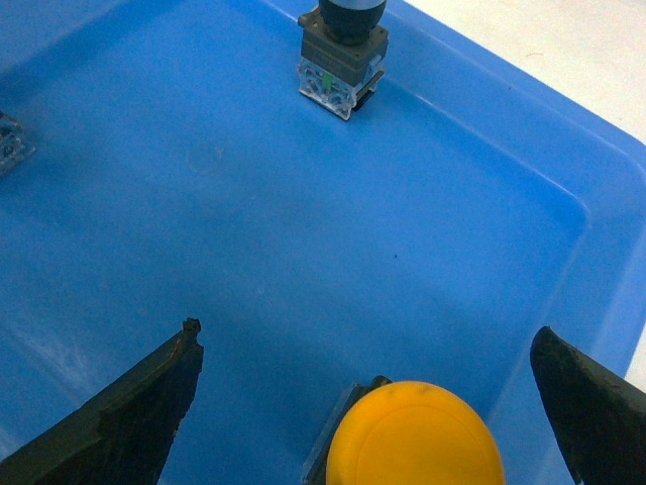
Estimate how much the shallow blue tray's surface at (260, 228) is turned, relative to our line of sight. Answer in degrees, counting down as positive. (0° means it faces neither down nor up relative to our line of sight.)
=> -27
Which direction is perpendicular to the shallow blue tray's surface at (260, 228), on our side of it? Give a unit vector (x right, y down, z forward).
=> [0.09, -0.42, -0.90]
